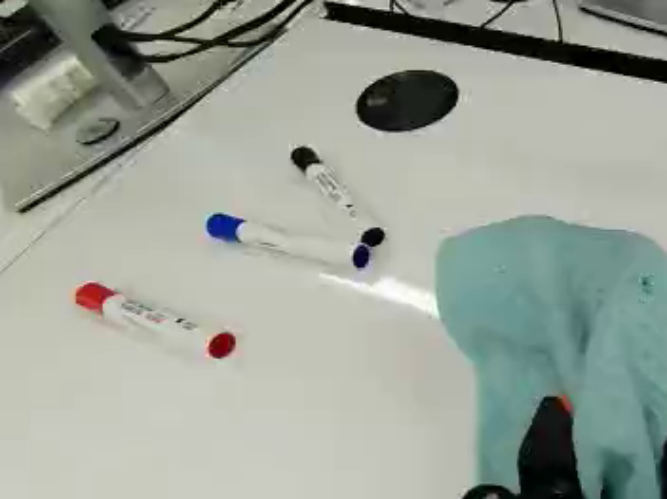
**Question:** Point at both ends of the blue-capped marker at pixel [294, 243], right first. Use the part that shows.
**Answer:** [369, 260] and [206, 224]

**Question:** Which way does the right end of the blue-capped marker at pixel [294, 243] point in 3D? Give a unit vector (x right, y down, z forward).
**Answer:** x=0.75, y=0.17, z=-0.64

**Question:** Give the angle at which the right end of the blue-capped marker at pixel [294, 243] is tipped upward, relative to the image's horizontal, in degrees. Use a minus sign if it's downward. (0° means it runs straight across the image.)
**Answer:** -13

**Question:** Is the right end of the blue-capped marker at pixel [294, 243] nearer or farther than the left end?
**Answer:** Nearer

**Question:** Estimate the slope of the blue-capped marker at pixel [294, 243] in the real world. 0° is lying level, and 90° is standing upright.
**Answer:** 1 deg

